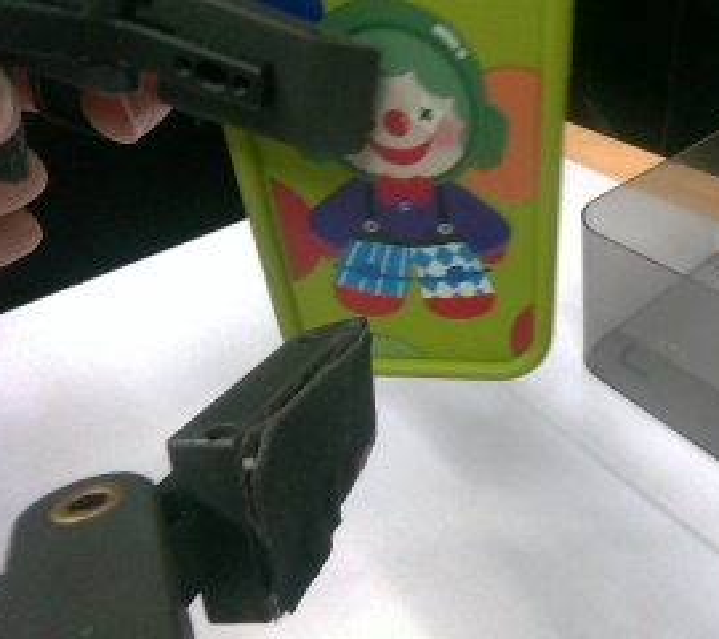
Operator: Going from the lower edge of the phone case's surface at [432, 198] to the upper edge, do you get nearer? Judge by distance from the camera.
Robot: yes
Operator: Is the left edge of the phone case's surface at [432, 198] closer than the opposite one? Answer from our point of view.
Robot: no
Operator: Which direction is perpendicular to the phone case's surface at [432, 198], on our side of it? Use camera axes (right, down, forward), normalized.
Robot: x=-0.30, y=0.54, z=-0.79
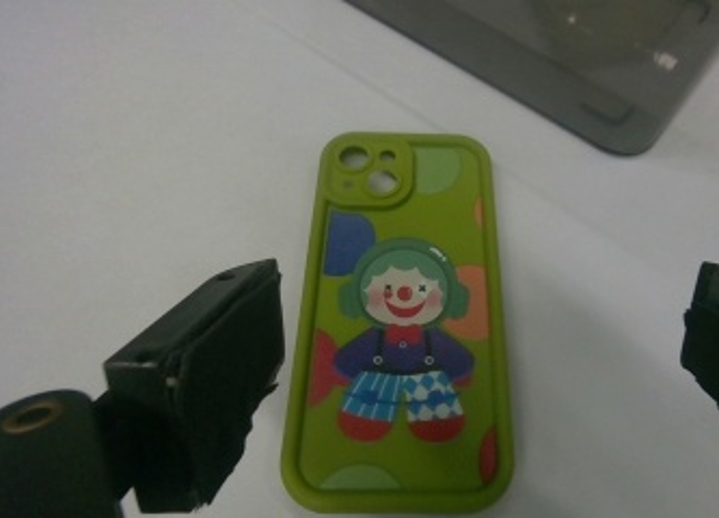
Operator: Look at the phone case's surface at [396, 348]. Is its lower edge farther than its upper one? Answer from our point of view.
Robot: no
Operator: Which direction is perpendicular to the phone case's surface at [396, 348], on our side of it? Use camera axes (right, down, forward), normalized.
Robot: x=-0.09, y=-0.46, z=-0.88
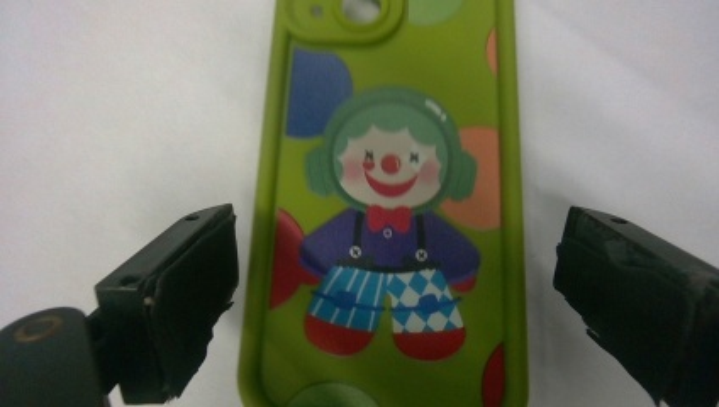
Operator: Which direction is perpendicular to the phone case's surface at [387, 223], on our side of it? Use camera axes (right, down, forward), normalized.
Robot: x=-0.03, y=-0.19, z=-0.98
